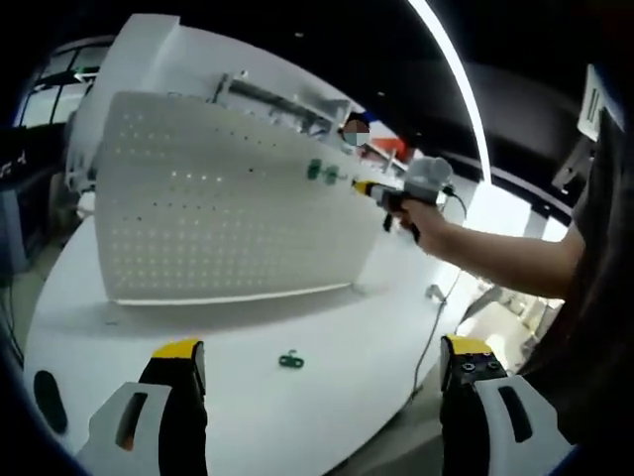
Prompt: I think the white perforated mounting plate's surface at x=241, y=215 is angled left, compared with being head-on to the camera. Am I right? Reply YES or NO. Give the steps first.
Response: Normal (right, down, forward): [0.58, 0.43, -0.69]
Result: NO

